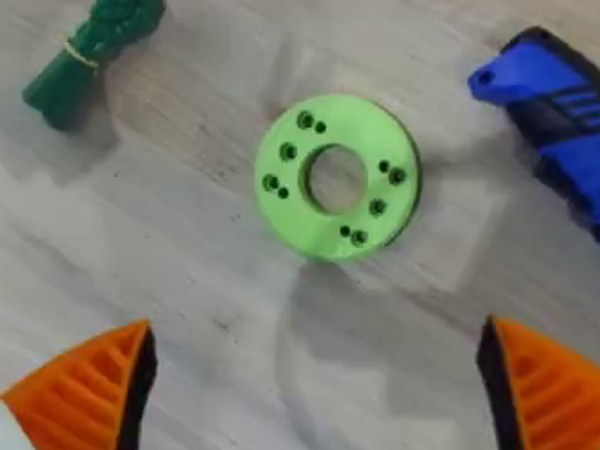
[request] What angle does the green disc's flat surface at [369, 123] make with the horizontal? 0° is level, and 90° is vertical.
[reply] 1 degree
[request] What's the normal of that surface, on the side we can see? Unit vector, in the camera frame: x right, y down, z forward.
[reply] (-0.22, 0.06, -0.97)
